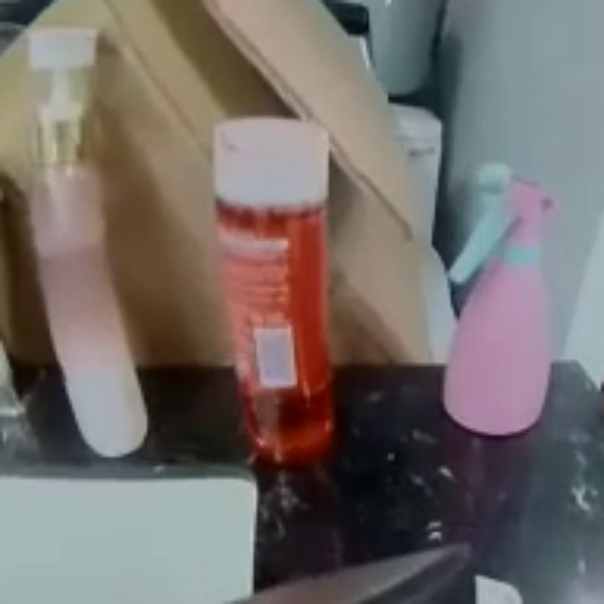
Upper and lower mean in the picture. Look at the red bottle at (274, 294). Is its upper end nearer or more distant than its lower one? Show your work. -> Ends: upper (271, 117); lower (298, 466)
Axis, lower to upper (right, down, forward): [-0.05, -0.88, -0.47]
Result: Nearer
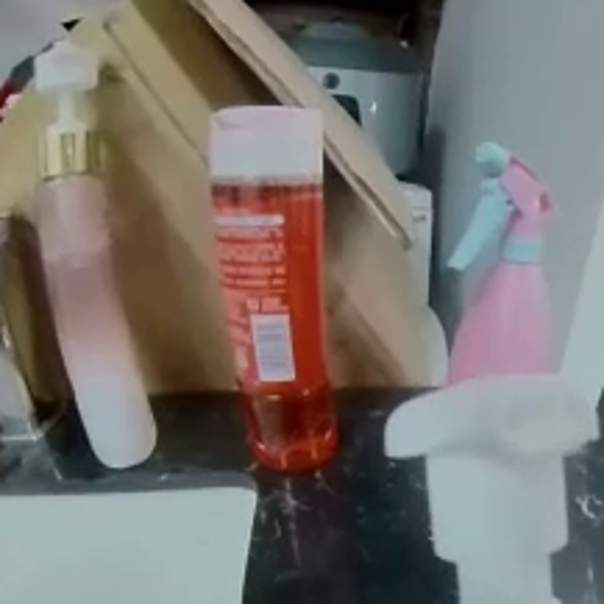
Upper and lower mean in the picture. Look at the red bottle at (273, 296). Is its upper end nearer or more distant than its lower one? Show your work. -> Ends: upper (266, 106); lower (300, 471)
Axis, lower to upper (right, down, forward): [-0.07, -0.95, -0.30]
Result: Nearer
